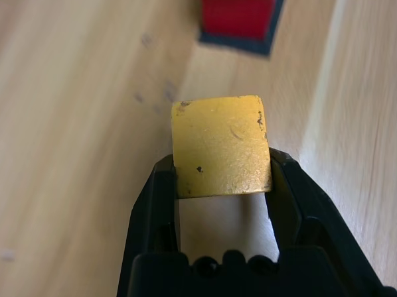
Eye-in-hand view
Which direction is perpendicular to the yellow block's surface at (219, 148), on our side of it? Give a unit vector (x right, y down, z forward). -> [-0.05, -0.15, -0.99]
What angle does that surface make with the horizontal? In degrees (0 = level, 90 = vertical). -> 3 degrees
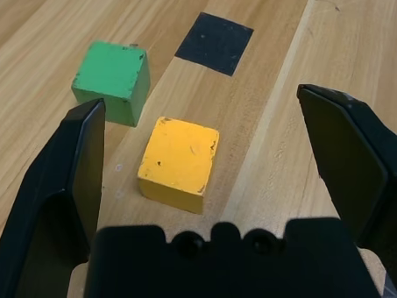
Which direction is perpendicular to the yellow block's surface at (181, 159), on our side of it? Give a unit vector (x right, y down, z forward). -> [0.04, -0.38, -0.92]
